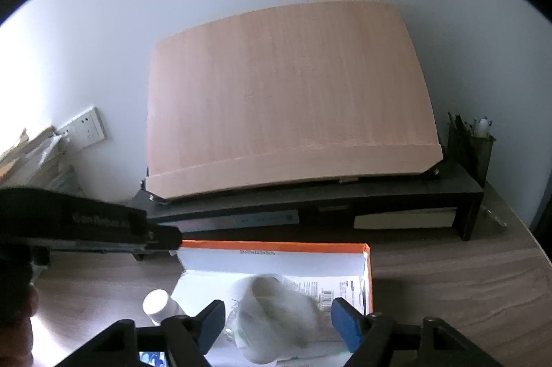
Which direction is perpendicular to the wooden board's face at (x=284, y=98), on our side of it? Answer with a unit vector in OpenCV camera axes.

x=-0.18, y=-0.08, z=-0.98

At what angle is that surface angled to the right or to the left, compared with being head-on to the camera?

9 degrees left

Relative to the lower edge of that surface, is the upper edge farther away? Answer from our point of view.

yes

